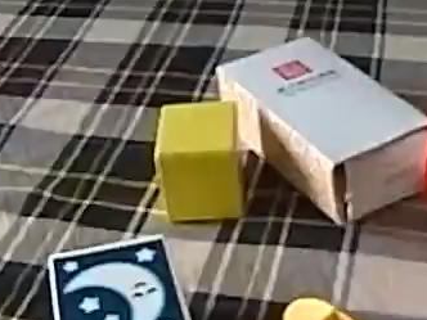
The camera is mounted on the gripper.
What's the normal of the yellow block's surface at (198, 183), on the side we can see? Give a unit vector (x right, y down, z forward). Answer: (-0.05, 0.55, -0.83)
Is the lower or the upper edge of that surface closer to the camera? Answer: the upper edge
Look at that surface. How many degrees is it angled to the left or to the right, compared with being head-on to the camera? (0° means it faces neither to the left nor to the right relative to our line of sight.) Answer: to the left by 4 deg
